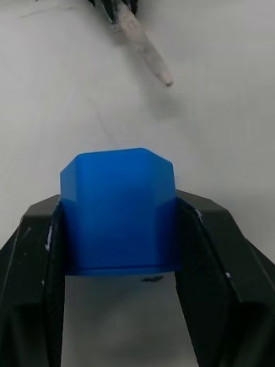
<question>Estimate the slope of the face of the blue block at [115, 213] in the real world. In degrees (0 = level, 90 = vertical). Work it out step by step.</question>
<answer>Normal (right, down, forward): (0.05, -0.15, -0.99)
Up: (0.06, -0.28, -0.96)
Result: 8°.</answer>
